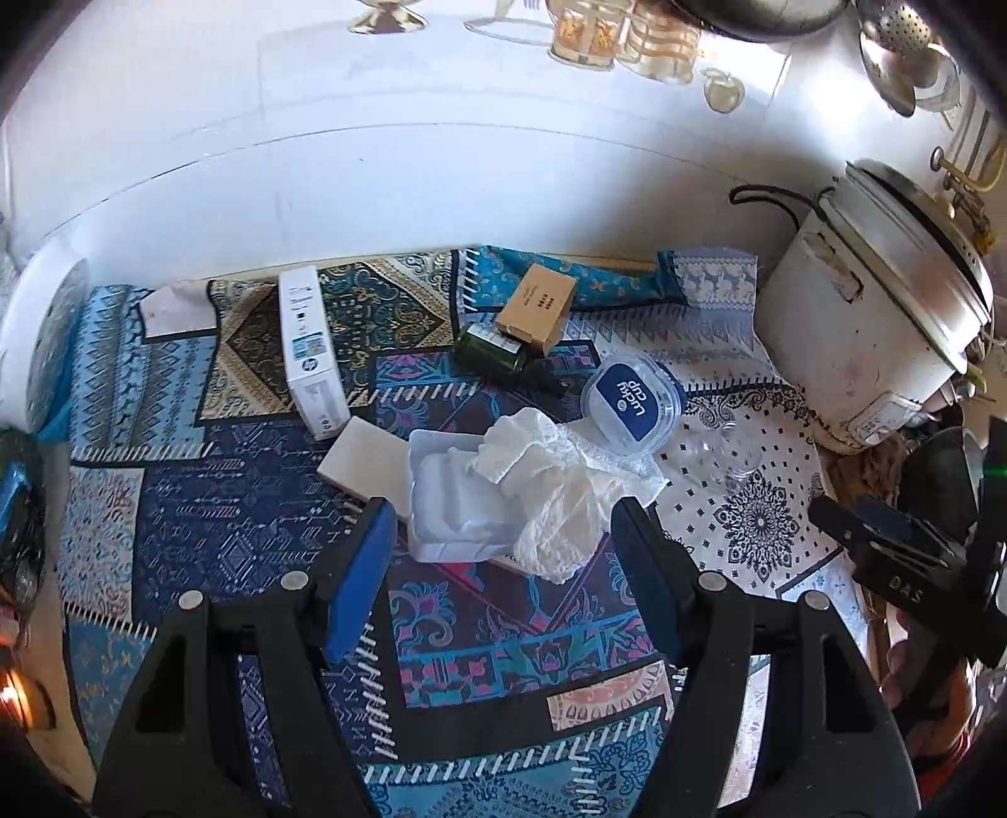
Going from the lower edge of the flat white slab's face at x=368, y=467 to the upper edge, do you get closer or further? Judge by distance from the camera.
further
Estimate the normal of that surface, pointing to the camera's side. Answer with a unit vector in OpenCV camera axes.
[0.14, -0.53, -0.84]
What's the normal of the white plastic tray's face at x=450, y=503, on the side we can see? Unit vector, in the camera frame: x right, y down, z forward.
[0.07, -0.50, -0.87]
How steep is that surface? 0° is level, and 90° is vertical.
5 deg
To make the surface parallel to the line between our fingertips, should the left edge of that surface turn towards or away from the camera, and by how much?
turn it away from the camera by 3 deg
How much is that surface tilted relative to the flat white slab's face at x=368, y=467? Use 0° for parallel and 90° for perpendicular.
5 deg
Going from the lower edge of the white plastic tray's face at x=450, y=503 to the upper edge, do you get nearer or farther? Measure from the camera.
farther
